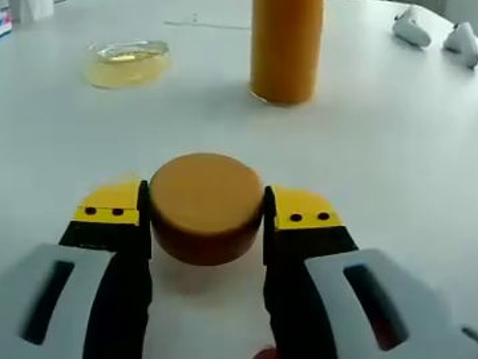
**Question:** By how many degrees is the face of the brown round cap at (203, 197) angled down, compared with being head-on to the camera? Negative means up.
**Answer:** -35

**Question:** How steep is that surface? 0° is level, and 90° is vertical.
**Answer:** 7°

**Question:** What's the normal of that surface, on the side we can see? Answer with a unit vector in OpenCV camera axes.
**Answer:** x=0.10, y=-0.63, z=-0.77

